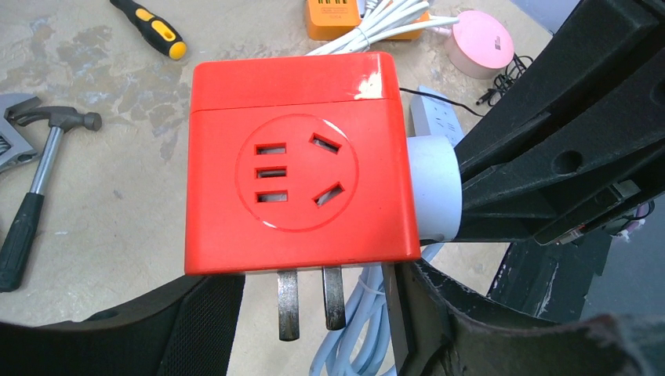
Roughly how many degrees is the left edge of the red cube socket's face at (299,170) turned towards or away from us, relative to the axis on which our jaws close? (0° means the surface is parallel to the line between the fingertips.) 0°
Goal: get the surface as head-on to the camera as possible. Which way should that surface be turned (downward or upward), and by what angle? turn it 18° downward
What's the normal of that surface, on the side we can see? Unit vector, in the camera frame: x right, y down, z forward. (0.00, -0.26, -0.97)
